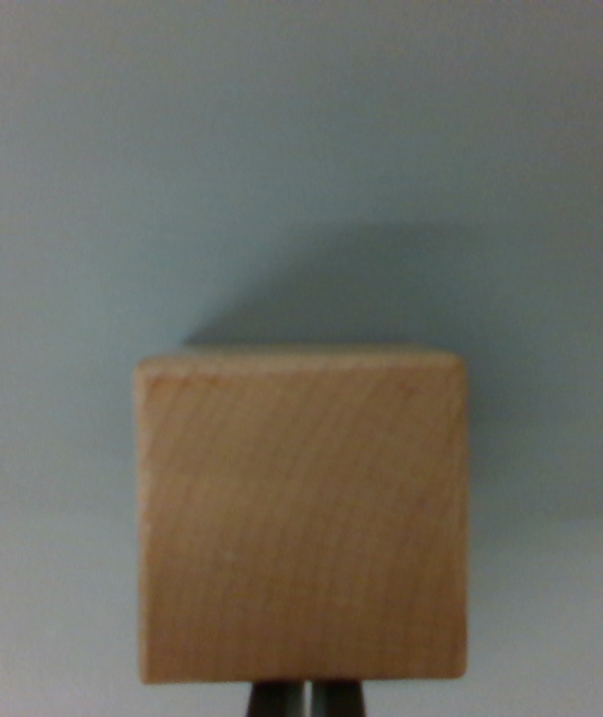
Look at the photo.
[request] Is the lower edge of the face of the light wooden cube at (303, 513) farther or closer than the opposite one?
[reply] Farther
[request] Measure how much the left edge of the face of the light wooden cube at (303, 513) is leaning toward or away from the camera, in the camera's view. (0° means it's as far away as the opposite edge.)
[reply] 1° toward the camera
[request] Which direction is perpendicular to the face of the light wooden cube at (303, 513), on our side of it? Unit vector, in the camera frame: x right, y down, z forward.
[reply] x=0.02, y=0.07, z=-1.00
